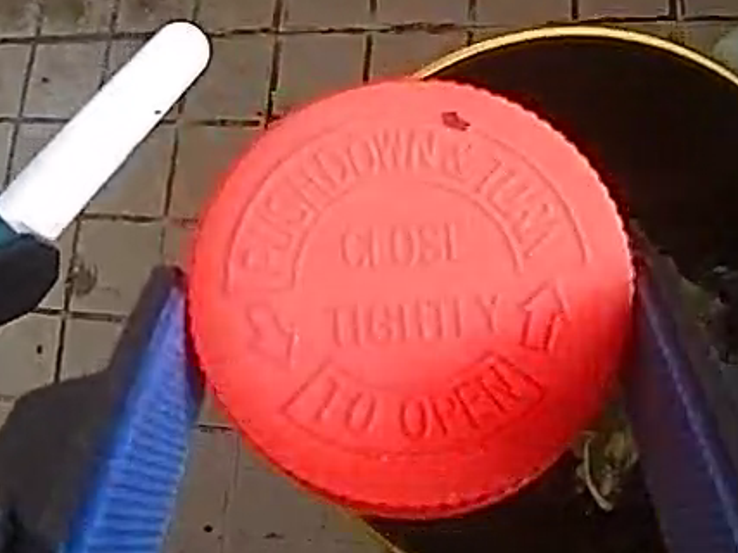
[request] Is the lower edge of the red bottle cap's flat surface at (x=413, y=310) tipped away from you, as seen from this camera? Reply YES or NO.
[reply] NO
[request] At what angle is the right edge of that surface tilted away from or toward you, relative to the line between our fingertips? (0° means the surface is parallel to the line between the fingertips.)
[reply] Away by 1 deg.
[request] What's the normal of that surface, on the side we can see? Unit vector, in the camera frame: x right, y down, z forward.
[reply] (-0.03, -0.19, -0.98)
